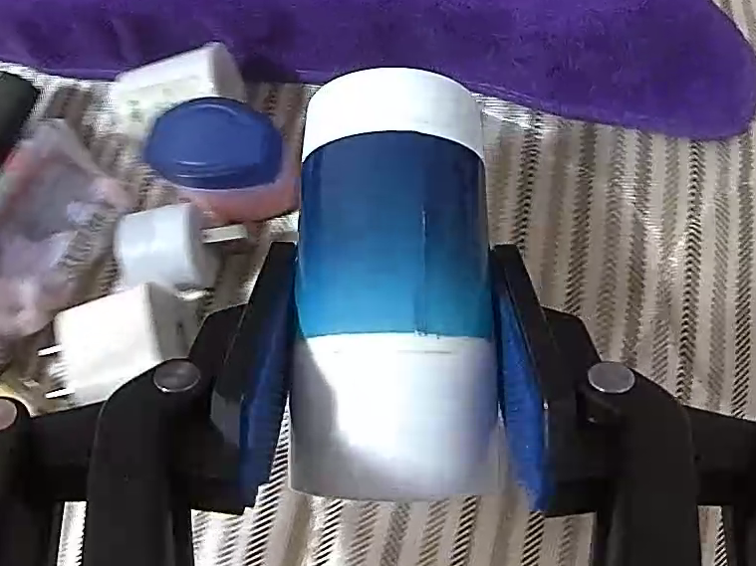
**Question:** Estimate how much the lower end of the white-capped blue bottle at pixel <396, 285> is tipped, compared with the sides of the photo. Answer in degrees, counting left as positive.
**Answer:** 0

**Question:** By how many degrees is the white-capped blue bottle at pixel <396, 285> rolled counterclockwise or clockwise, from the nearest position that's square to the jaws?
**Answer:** 0 degrees

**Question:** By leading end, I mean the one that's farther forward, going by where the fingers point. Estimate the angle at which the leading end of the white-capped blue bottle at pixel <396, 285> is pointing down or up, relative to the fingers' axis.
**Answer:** up by 49 degrees

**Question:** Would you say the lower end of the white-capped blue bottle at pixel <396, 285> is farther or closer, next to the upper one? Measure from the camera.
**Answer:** closer

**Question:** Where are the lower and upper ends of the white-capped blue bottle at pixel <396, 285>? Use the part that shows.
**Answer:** <394, 500> and <397, 68>

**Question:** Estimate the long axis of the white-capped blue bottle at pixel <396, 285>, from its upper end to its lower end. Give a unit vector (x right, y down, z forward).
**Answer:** [-0.02, 0.99, -0.17]

